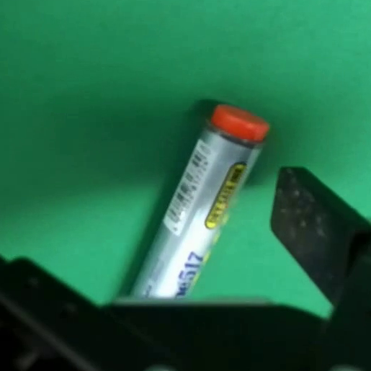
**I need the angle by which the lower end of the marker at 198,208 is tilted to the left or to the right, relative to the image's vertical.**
left by 25 degrees

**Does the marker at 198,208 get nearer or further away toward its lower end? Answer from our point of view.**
further away

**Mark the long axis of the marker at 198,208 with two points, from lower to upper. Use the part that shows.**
153,308 and 243,110

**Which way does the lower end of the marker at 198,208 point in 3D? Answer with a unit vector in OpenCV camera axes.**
[-0.38, 0.86, 0.34]

